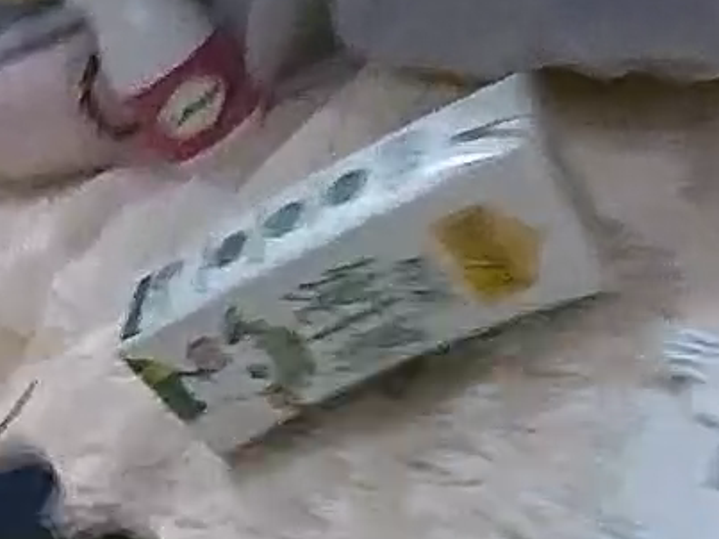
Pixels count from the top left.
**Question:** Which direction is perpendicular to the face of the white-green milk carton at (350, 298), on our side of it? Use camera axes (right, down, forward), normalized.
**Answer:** [-0.12, 0.53, -0.84]

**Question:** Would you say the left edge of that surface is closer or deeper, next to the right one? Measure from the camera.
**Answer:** Deeper.

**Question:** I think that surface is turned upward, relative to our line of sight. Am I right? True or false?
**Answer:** False.

